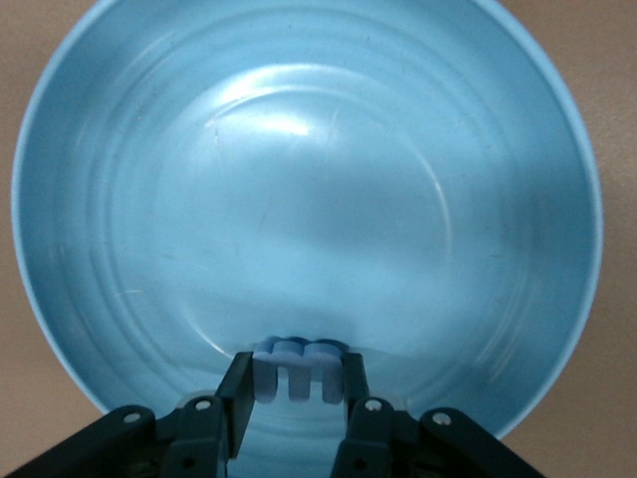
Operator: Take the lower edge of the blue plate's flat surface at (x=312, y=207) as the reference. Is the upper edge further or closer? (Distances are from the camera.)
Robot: closer
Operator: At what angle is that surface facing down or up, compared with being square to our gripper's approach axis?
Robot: 11° down
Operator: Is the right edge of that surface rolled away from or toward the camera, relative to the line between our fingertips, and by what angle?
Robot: 5° toward the camera
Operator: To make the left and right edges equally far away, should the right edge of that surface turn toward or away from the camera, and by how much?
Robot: turn it 6° away from the camera
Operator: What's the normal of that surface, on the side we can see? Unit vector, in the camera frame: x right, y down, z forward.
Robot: (-0.09, 0.27, -0.96)
